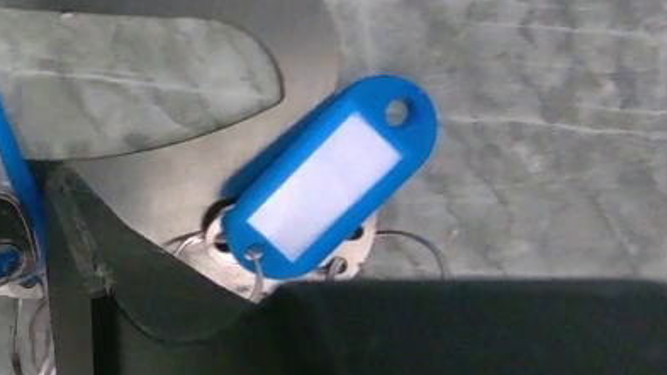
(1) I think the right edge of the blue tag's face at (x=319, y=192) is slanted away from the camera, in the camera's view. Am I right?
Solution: Yes.
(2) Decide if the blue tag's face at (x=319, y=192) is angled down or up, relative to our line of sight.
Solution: Down.
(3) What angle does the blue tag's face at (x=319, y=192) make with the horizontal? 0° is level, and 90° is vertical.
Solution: 5 degrees.
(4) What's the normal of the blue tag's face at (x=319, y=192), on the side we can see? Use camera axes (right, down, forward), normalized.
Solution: (0.26, 0.39, -0.88)
